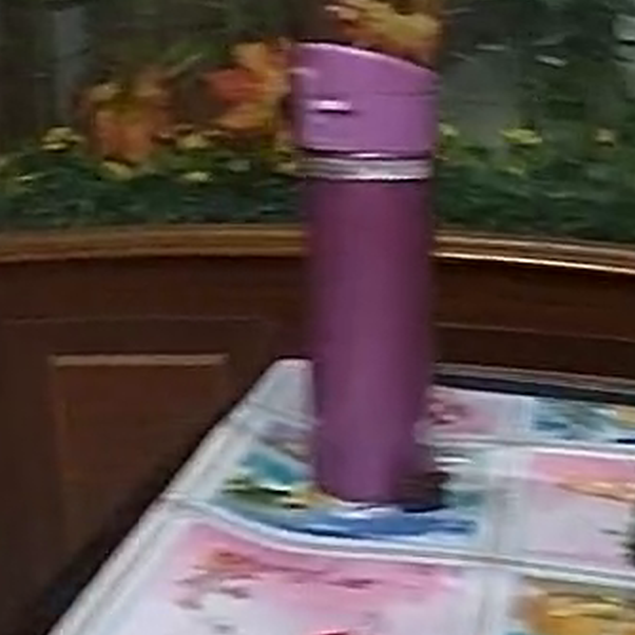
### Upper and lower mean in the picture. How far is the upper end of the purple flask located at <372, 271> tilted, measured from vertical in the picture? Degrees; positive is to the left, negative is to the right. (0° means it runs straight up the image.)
0

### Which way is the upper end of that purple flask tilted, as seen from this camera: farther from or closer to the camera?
Closer to the camera.

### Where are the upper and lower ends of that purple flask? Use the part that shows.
<369, 42> and <372, 502>

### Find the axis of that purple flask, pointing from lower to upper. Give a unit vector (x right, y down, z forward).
x=-0.01, y=-0.97, z=-0.24

